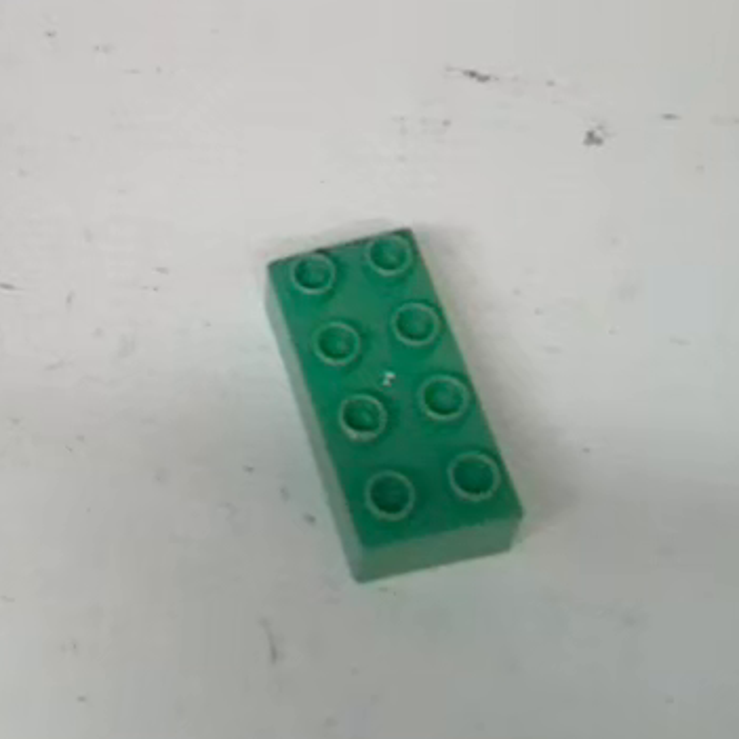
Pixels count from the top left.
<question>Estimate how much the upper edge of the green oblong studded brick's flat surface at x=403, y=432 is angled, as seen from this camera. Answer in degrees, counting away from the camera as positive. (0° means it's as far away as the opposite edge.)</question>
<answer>24</answer>
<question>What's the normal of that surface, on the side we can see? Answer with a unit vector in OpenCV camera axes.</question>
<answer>[0.06, -0.44, -0.90]</answer>
